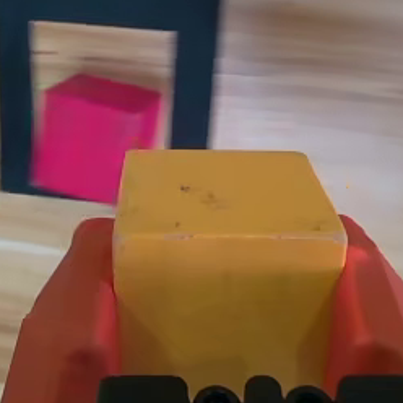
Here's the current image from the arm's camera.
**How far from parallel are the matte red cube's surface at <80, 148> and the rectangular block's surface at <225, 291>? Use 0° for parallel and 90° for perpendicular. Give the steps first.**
Normal (right, down, forward): x=-0.24, y=0.38, z=-0.89
Other normal: x=0.05, y=0.45, z=-0.89
Result: 17 degrees

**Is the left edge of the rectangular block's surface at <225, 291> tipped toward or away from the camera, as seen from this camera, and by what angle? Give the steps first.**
Normal (right, down, forward): x=0.05, y=0.45, z=-0.89
Result: 6 degrees toward the camera

